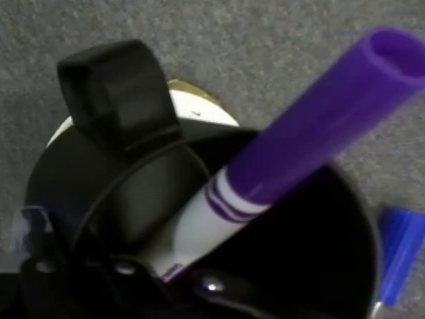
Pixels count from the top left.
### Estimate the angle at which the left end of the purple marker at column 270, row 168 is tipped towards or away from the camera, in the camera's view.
away from the camera by 48 degrees

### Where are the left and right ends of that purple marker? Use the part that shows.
column 151, row 268 and column 421, row 41

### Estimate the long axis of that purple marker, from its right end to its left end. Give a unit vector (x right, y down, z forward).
x=-0.45, y=0.52, z=0.73

